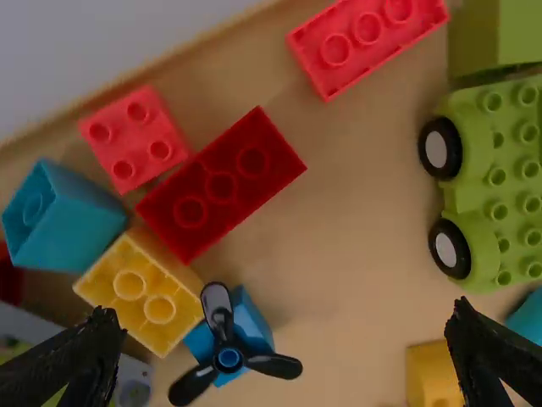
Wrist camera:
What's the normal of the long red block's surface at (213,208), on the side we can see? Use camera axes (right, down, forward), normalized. (0.05, 0.15, -0.99)
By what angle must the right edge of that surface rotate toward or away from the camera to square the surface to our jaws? turn it 4° toward the camera
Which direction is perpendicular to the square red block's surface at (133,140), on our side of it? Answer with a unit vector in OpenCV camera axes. (0.07, 0.17, -0.98)
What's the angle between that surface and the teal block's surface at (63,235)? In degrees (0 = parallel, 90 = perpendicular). 44°
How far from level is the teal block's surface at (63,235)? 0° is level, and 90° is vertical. 43°
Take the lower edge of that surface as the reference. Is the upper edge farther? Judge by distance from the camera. no
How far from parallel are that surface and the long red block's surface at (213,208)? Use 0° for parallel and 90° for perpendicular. 45°
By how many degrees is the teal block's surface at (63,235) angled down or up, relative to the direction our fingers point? 20° down
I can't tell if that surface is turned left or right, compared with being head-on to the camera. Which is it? right
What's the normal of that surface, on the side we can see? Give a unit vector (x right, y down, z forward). (0.54, 0.59, -0.60)
